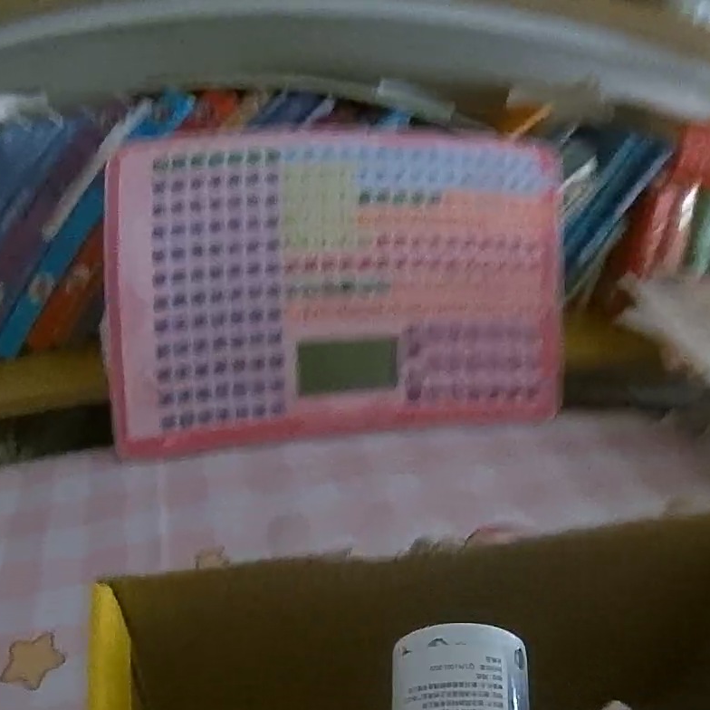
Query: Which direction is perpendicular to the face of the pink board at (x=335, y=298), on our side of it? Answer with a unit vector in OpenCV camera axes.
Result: [0.21, 0.00, -0.98]
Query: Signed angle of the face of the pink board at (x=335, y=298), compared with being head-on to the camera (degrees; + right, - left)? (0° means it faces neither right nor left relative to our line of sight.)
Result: 11
